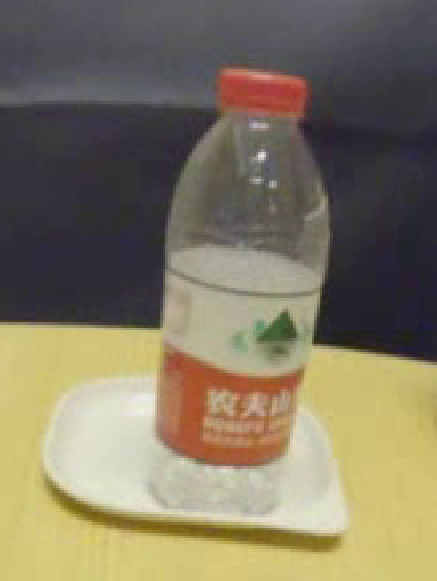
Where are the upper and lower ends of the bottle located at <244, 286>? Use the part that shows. <260, 70> and <213, 513>
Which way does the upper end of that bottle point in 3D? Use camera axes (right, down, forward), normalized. (0.10, -0.97, -0.23)
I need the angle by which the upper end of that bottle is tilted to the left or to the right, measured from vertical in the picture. 6° right
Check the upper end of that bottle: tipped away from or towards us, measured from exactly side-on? towards
